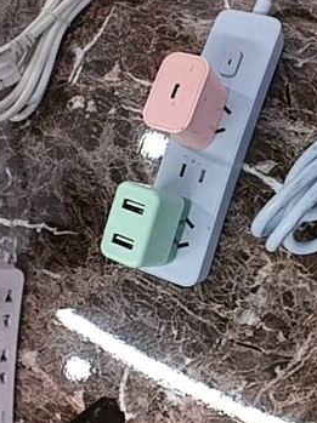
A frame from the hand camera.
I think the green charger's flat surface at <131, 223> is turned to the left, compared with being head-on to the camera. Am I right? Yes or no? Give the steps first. Normal (right, down, forward): x=-0.41, y=-0.05, z=-0.91
Result: yes
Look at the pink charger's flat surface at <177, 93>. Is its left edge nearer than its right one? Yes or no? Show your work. Normal (right, down, forward): x=-0.40, y=-0.06, z=-0.91
Result: no
